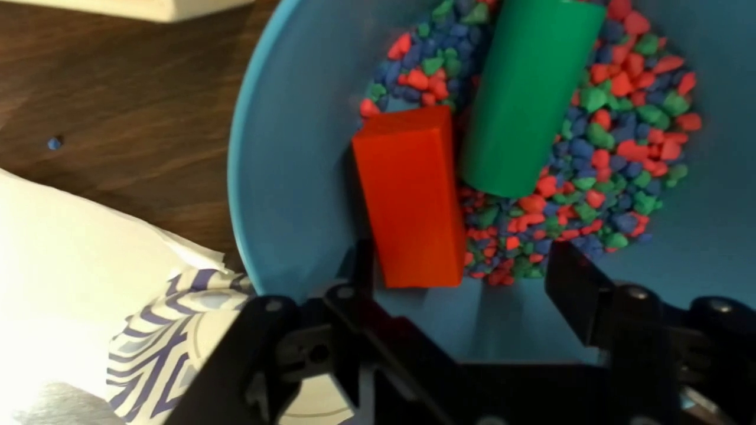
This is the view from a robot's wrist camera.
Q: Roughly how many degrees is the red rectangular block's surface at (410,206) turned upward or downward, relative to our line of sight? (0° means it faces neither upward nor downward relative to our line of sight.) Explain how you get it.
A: Normal (right, down, forward): (-0.20, 0.44, -0.88)
Result: 25 deg down
